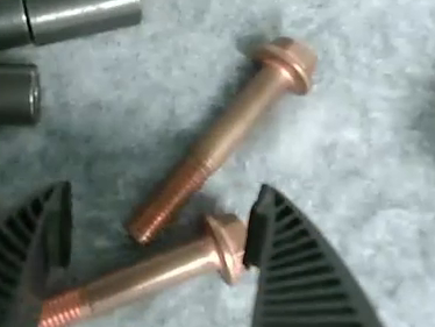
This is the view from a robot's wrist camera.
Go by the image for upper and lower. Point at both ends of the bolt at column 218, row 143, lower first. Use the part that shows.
column 135, row 238 and column 304, row 44
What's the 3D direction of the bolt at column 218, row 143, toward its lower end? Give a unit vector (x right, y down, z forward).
[-0.64, 0.74, -0.20]
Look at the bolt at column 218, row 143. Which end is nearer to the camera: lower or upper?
Lower.
